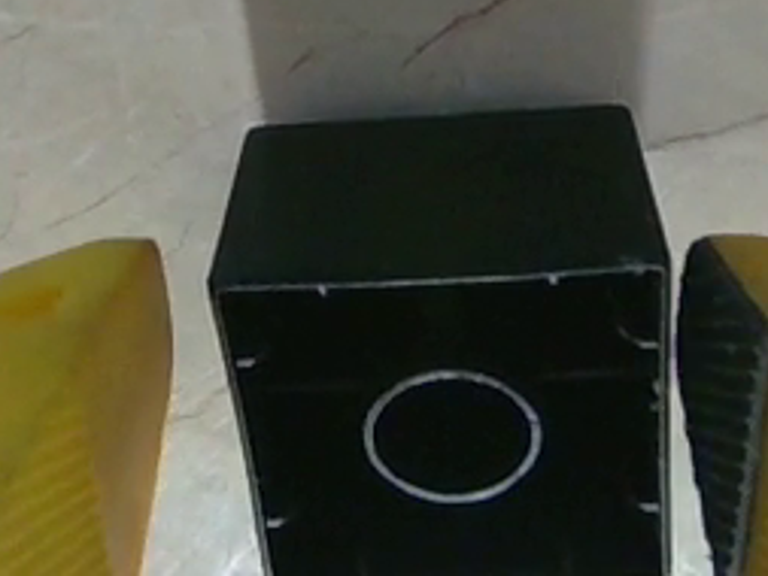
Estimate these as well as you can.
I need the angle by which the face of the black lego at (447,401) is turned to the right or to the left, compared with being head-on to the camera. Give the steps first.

Normal (right, down, forward): (-0.04, 0.68, -0.74)
Result: 0 degrees

